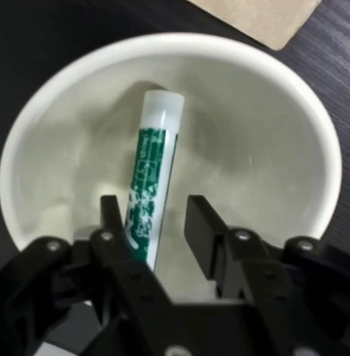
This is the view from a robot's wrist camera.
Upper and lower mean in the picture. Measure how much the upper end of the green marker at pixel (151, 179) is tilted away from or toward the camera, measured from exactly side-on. toward the camera by 6°
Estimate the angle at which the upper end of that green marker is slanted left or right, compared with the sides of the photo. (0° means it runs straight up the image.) right by 9°
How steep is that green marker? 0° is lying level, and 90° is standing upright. 24°
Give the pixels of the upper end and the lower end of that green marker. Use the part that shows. (165, 90) and (137, 266)
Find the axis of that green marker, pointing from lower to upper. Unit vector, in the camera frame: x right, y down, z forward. x=0.16, y=-0.98, z=-0.09
